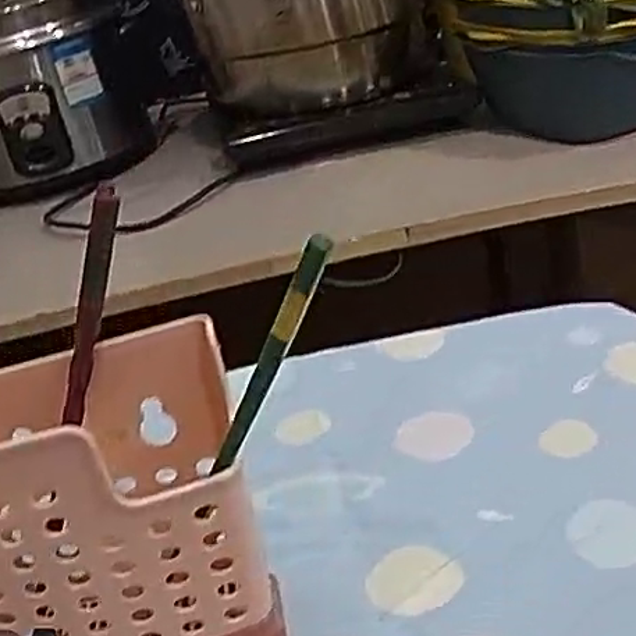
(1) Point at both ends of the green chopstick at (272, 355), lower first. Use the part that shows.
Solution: (217, 475) and (324, 234)
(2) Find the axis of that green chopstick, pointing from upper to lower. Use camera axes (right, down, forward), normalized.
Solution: [-0.34, 0.71, 0.62]
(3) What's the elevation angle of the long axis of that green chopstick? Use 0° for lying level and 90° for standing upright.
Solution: 56 degrees
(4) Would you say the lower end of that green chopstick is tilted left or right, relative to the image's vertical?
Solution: left
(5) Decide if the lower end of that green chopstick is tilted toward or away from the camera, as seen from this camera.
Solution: away from the camera
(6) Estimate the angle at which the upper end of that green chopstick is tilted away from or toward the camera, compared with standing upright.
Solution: toward the camera by 20 degrees
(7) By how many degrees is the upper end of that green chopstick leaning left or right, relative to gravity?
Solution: right by 29 degrees
